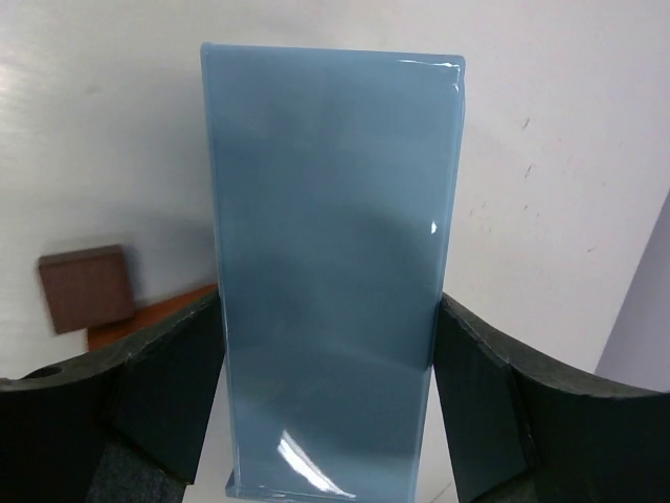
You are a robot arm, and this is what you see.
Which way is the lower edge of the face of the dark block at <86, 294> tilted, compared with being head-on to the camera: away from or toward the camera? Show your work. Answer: Normal (right, down, forward): [0.45, 0.22, -0.87]
Result: away
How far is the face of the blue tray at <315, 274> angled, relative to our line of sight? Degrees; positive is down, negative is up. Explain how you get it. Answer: Normal (right, down, forward): [-0.02, 0.31, -0.95]
Result: 22
